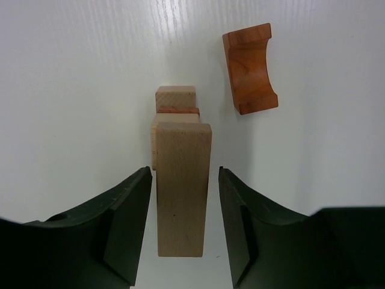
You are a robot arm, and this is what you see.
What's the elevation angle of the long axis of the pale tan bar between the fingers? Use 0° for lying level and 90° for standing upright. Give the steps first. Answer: Ends: upper (184, 123); lower (181, 256)
Axis, lower to upper (right, down, forward): [0.03, -0.93, -0.37]
Up: [0.01, 0.38, -0.93]
Result: 1 degree.
